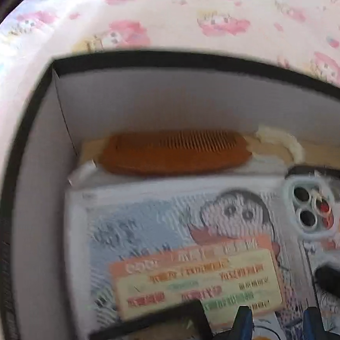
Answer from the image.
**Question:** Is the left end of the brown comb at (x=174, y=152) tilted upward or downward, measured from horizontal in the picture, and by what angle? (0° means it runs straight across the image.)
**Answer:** 2 deg downward

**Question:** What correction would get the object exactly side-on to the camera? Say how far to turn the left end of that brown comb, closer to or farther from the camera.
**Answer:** turn it 7 deg farther from the camera

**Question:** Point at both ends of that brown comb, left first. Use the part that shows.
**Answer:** (x=98, y=158) and (x=251, y=153)

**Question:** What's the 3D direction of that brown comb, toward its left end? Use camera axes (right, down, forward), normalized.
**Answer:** [-1.00, 0.02, -0.10]

